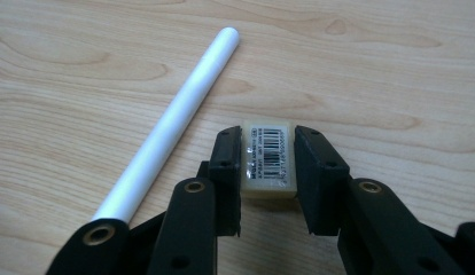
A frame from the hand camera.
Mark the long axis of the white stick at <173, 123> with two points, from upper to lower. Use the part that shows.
<234, 29> and <106, 226>
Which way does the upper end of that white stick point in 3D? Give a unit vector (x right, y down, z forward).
(0.41, -0.82, 0.40)
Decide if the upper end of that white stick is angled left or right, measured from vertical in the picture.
Right
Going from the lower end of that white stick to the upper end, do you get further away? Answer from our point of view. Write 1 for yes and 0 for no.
1
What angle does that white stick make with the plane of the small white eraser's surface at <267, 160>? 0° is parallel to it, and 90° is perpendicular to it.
1°
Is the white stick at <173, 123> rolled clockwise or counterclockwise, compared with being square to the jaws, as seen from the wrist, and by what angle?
Clockwise by 31°
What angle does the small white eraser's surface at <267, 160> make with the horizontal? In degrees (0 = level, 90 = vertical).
5°
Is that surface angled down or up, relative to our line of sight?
Up
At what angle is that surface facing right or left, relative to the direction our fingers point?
Right by 1°
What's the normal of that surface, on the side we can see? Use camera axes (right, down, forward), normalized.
(0.00, -0.45, -0.89)
